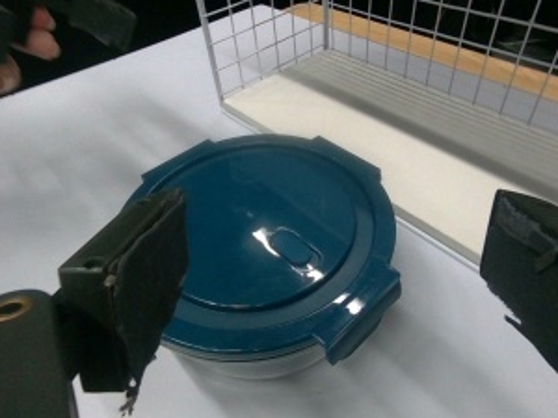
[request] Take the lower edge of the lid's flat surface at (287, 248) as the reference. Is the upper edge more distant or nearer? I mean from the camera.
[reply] More distant.
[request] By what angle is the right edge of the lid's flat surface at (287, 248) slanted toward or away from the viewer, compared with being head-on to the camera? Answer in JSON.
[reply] {"direction": "toward", "degrees": 4}
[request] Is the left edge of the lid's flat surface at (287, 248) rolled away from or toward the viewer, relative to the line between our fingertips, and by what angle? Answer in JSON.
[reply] {"direction": "away", "degrees": 3}
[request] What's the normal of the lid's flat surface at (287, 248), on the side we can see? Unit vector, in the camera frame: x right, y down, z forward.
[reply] x=-0.07, y=-0.68, z=-0.73
